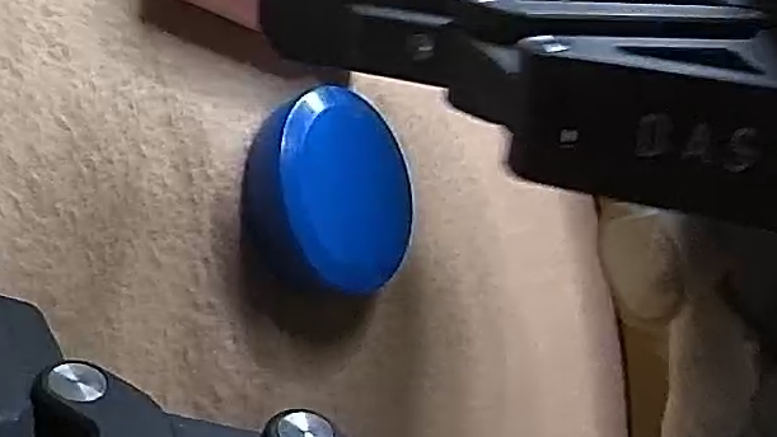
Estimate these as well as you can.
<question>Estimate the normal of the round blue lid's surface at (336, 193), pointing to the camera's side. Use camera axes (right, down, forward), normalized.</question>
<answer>x=0.76, y=-0.20, z=-0.62</answer>
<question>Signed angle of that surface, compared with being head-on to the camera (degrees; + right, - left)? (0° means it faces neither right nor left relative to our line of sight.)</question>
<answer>47</answer>
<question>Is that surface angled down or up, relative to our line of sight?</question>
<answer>up</answer>
